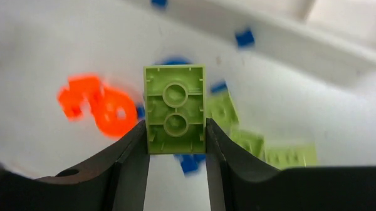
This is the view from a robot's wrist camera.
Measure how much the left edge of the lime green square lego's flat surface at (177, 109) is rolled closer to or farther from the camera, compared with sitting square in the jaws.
0°

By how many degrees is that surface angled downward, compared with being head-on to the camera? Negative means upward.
8

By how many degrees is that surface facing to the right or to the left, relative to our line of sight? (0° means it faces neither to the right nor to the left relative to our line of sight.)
Left by 2°

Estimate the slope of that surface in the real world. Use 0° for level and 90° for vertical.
13°

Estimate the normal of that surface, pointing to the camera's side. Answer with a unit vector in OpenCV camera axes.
(0.01, 0.12, -0.99)

